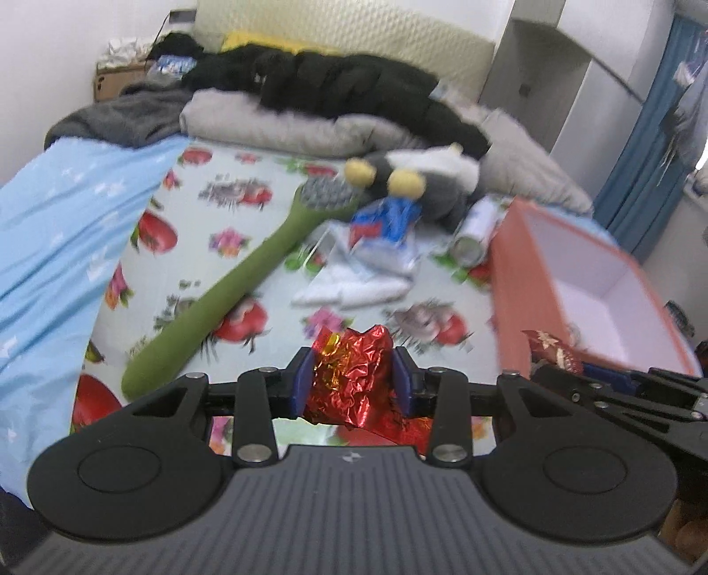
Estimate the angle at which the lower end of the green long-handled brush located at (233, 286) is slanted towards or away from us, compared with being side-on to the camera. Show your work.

Ends: lower (130, 402); upper (346, 178)
Axis, upper to lower (right, down, forward): (-0.35, 0.59, -0.72)
Result: 43 degrees towards us

